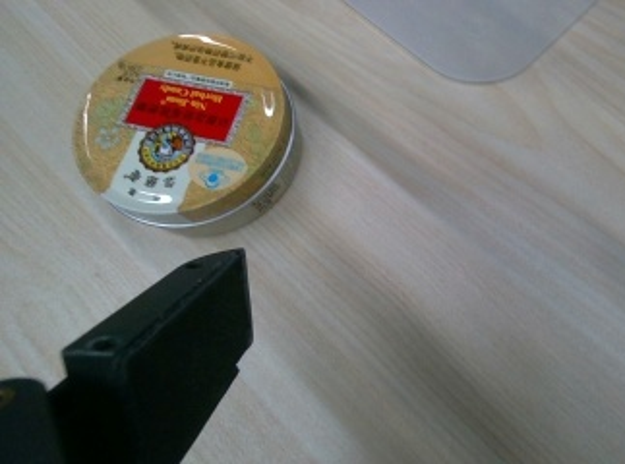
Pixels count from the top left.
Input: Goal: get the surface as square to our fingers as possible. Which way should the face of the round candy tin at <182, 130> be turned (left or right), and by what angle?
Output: turn it right by 1 degree
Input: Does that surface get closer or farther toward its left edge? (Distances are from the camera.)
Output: farther
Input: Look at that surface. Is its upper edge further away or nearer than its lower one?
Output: further away
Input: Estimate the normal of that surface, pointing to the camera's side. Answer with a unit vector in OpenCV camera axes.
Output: x=-0.22, y=-0.31, z=-0.92
